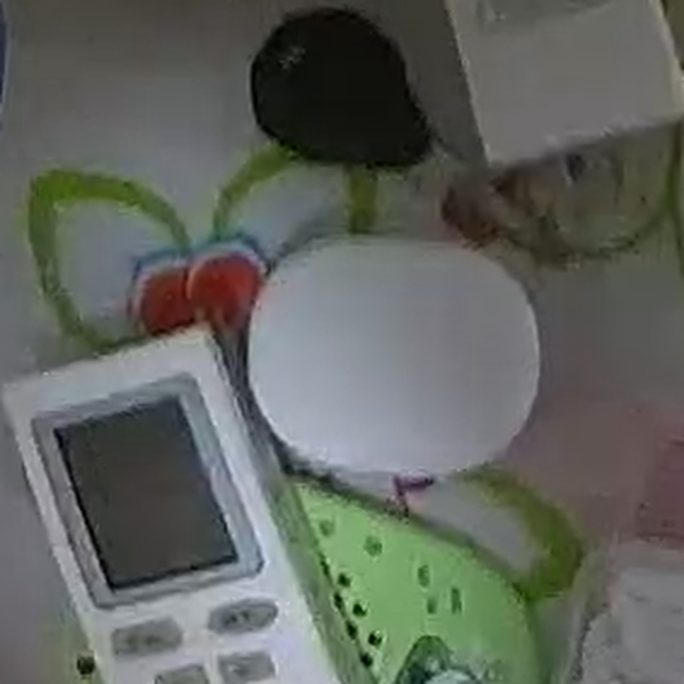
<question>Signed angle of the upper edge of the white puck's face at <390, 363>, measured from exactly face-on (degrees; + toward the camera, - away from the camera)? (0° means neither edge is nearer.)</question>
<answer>3</answer>
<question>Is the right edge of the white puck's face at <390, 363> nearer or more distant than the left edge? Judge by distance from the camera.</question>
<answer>Nearer.</answer>
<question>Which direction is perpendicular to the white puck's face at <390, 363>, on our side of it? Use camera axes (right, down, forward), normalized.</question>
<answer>[-0.20, 0.03, -0.98]</answer>
